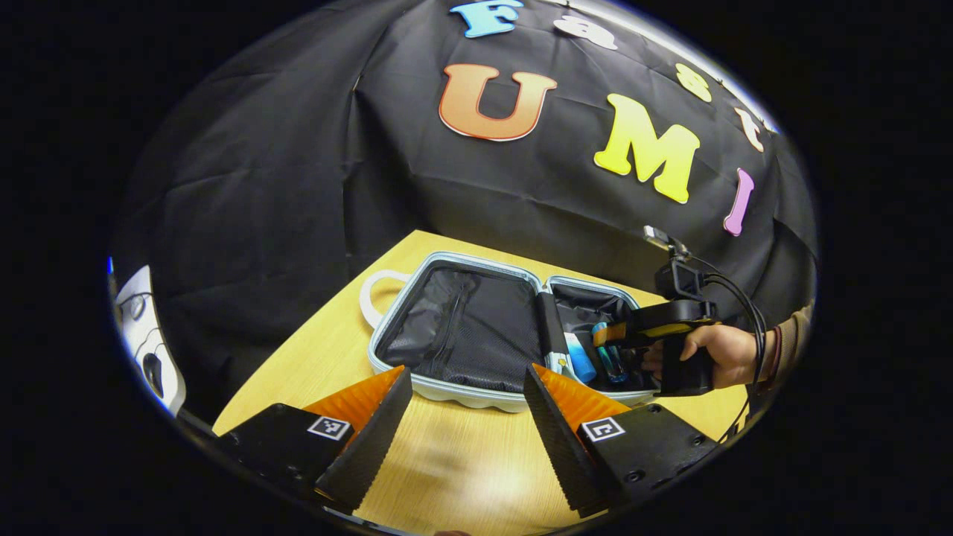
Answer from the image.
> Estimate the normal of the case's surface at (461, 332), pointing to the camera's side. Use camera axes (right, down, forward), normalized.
x=0.25, y=-0.86, z=-0.45
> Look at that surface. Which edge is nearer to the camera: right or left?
Left.
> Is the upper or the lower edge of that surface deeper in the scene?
Upper.
